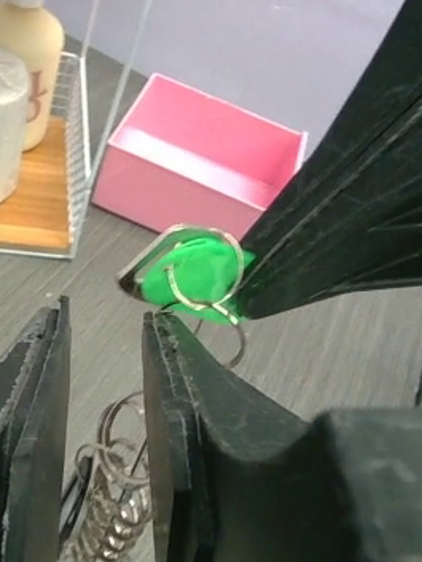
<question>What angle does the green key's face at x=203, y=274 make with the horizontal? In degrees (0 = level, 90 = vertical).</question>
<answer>73 degrees.</answer>
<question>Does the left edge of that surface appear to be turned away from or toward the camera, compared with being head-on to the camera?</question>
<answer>Toward.</answer>
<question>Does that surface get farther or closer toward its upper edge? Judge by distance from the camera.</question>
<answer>Closer.</answer>
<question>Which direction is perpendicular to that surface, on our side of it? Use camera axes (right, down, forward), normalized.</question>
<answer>[0.48, 0.57, -0.67]</answer>
